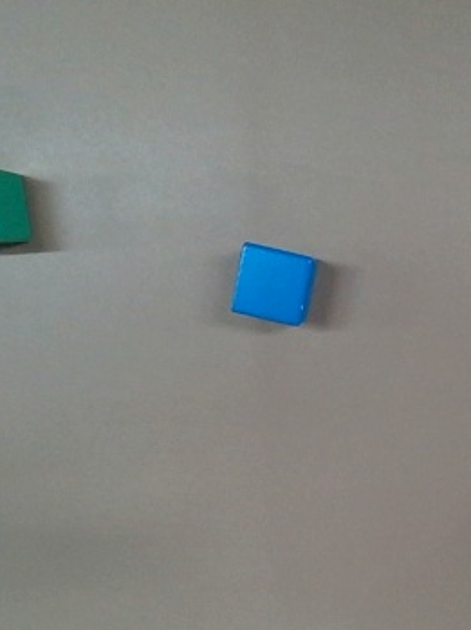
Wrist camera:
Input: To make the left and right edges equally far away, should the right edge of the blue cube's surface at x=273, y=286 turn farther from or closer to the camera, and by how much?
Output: Turn it farther from the camera by 8 degrees.
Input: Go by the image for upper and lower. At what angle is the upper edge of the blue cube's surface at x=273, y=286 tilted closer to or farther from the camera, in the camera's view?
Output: 0 degrees.
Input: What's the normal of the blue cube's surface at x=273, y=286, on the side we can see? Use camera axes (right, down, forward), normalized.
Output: [-0.19, 0.03, -0.98]
